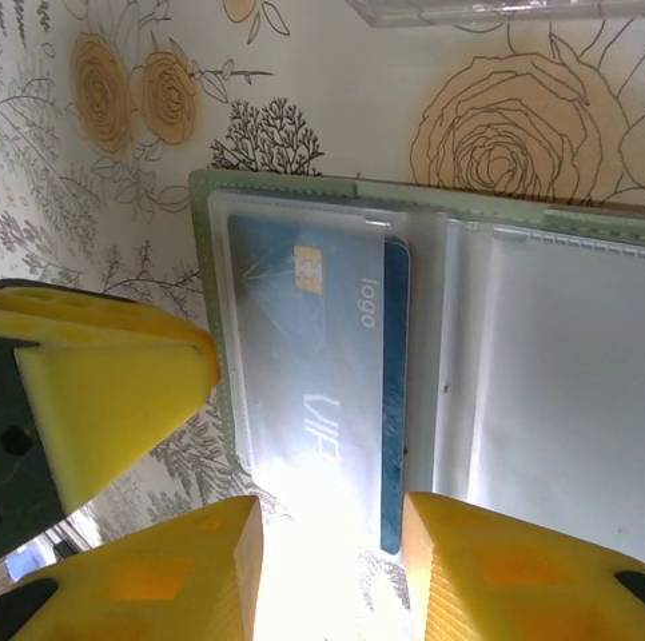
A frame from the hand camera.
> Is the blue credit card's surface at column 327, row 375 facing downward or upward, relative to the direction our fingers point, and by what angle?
0°
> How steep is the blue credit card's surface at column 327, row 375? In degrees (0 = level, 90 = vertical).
1°
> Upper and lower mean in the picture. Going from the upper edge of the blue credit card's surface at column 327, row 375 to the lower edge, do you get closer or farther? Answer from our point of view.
farther
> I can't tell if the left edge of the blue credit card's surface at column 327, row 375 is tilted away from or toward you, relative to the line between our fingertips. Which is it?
away from me
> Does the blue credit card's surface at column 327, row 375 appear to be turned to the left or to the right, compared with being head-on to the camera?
to the left
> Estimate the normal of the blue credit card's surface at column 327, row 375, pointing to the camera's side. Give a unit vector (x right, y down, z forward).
[-0.64, 0.34, -0.69]
